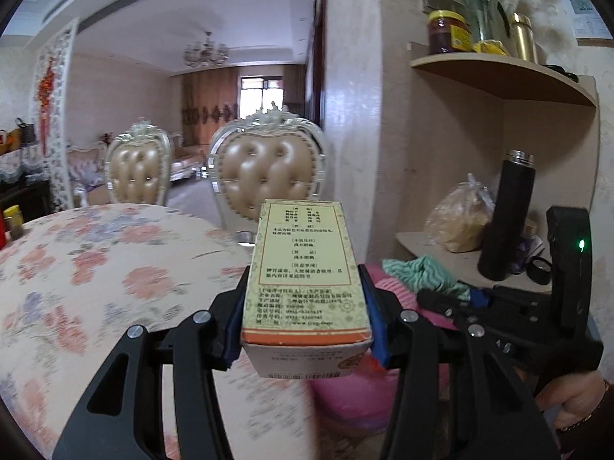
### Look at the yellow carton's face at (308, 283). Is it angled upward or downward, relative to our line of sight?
upward

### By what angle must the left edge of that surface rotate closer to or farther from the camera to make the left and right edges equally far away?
turn it 5° farther from the camera

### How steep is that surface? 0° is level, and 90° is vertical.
14°

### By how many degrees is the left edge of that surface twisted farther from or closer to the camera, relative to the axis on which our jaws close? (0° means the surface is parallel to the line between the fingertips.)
3° closer to the camera

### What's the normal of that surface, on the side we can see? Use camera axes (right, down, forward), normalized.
[0.06, -0.78, -0.62]

